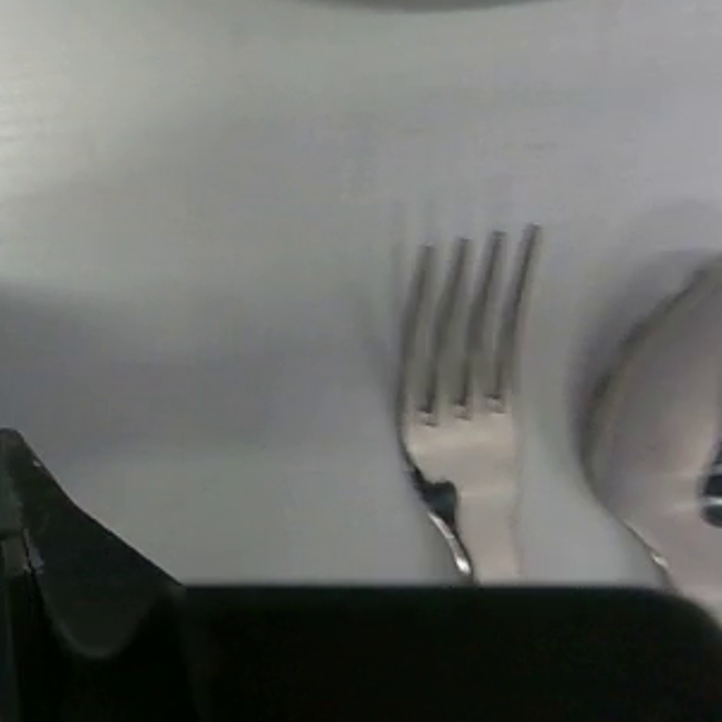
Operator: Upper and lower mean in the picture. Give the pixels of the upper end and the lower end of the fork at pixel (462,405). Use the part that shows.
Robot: (452,235) and (472,581)
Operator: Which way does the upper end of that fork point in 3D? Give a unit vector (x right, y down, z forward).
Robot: [-0.06, -0.98, -0.19]
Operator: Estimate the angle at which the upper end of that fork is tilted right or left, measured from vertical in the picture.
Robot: Left by 3 degrees
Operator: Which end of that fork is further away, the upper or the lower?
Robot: Lower
